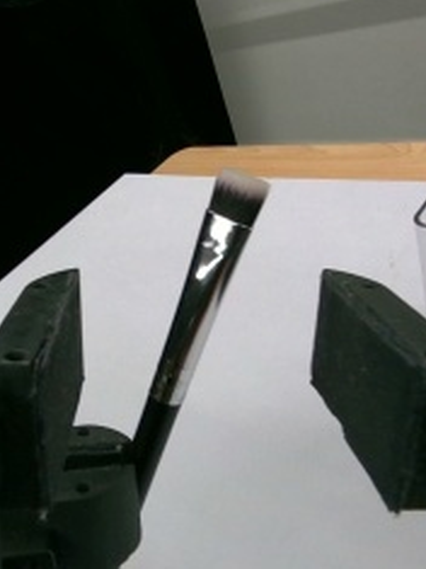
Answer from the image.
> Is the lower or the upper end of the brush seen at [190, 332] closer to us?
upper
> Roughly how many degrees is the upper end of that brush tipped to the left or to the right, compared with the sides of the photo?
19 deg right
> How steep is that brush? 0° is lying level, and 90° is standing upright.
50 deg
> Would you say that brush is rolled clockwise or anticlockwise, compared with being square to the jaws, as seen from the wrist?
clockwise
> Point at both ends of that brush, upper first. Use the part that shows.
[245, 173] and [131, 498]
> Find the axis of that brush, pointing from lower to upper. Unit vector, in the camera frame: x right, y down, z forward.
x=0.32, y=-0.89, z=-0.32
